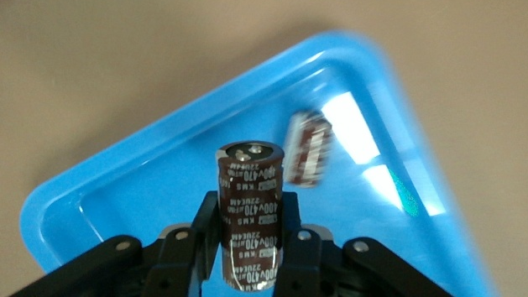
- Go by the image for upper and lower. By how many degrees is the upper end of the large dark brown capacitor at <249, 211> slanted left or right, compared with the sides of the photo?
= left by 1°
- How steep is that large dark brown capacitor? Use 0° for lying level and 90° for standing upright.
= 2°
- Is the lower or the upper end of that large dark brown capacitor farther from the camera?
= the lower end
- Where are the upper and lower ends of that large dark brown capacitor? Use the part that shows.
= <249, 141> and <250, 291>
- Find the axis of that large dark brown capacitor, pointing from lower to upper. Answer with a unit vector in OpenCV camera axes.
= x=0.00, y=-0.96, z=-0.28
